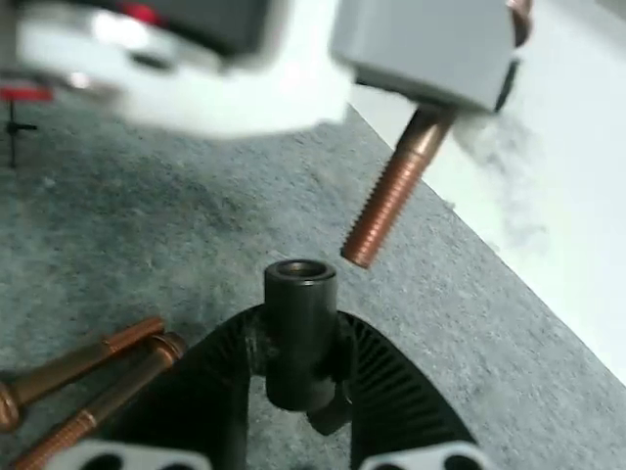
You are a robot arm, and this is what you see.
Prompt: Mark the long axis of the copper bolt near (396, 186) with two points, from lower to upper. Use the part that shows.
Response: (354, 263) and (440, 104)

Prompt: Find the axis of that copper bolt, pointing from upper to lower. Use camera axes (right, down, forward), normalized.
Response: (-0.48, 0.87, -0.10)

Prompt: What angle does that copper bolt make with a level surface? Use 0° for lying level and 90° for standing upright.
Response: 50 deg

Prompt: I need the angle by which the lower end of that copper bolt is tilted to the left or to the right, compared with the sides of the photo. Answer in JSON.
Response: {"direction": "left", "degrees": 28}

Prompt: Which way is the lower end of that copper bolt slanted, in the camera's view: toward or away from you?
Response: toward

